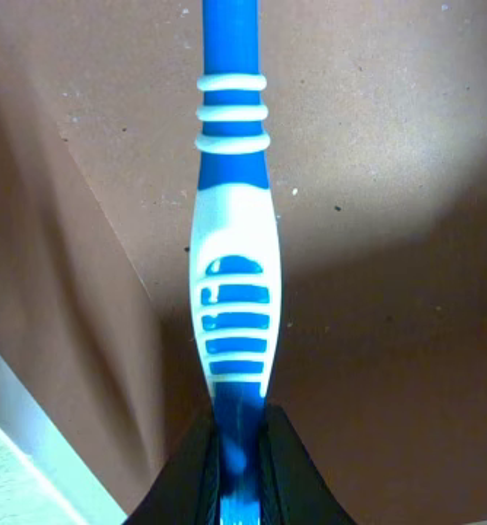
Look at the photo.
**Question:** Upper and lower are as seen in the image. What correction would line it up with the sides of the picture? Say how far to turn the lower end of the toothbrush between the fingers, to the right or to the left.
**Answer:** turn it left by 1 degree

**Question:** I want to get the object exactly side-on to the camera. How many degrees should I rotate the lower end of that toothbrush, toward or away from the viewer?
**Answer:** turn it toward the viewer by 14 degrees

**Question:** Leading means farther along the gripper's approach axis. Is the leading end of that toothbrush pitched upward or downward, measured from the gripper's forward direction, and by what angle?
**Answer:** up by 75 degrees

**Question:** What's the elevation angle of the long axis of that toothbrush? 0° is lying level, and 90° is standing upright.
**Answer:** 19 degrees

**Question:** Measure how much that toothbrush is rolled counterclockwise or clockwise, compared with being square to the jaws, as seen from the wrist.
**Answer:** CCW by 2 degrees

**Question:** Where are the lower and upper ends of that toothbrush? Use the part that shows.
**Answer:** 241,524 and 228,0

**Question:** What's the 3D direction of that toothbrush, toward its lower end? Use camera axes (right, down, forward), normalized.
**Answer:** x=0.02, y=0.98, z=0.19

